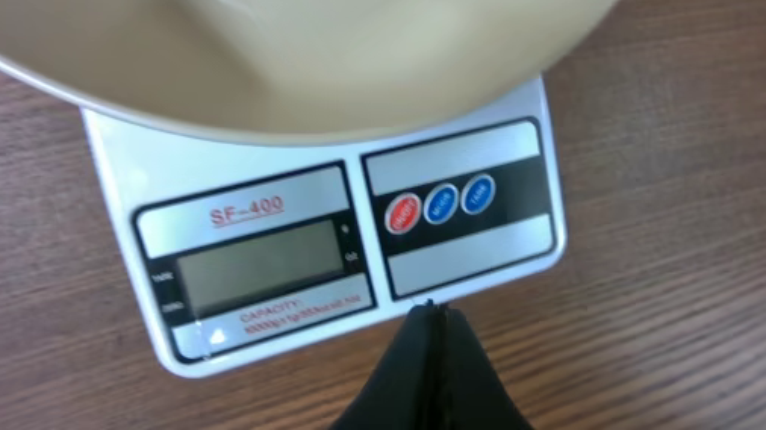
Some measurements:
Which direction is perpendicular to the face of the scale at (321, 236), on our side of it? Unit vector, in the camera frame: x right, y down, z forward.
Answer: x=0.16, y=0.23, z=-0.96
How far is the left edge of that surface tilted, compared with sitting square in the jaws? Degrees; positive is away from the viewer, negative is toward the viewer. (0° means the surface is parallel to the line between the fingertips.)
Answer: -16
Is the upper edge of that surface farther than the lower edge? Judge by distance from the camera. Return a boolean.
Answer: false
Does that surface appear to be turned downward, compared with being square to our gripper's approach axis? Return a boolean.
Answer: false
